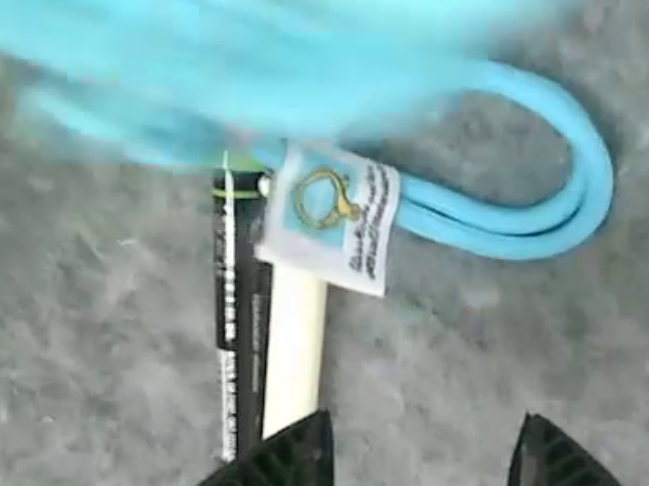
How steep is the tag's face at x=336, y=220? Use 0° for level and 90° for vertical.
22 degrees
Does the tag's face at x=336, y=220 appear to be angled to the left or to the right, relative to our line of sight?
right
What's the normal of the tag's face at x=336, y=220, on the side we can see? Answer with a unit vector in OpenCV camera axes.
(0.22, -0.02, -0.97)
